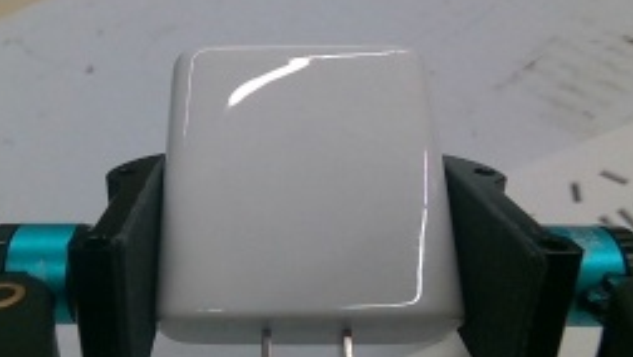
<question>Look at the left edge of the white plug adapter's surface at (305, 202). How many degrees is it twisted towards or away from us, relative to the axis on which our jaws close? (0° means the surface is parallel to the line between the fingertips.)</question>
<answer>3° away</answer>
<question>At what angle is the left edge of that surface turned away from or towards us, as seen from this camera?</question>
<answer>3° towards</answer>
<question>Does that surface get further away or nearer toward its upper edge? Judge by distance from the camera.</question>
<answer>Further away</answer>
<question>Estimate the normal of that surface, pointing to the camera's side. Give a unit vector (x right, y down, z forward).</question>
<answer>[0.06, -0.40, -0.91]</answer>
